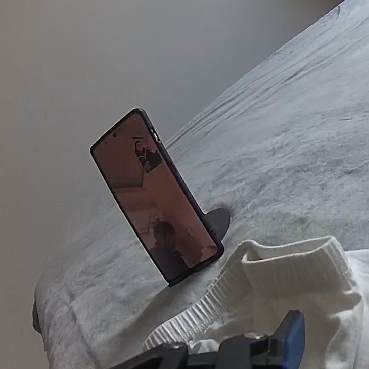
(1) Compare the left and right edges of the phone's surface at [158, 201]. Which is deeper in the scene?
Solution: Left.
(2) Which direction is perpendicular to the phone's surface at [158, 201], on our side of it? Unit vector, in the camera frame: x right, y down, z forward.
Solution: x=-0.40, y=0.18, z=-0.90
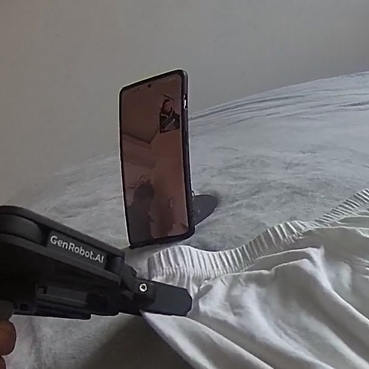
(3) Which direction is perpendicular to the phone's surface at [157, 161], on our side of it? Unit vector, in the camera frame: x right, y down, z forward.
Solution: x=-0.48, y=0.04, z=-0.88
